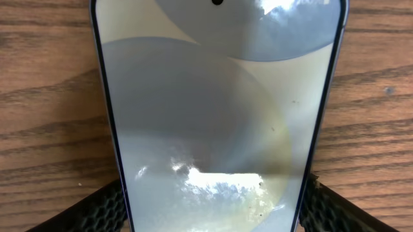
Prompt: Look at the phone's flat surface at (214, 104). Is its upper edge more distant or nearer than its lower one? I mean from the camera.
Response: nearer

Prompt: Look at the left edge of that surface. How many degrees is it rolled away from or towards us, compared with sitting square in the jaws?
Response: 0 deg

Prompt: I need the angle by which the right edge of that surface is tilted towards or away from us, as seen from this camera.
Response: 2 deg away

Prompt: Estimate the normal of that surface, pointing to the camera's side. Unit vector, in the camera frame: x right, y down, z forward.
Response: [0.00, 0.38, -0.93]

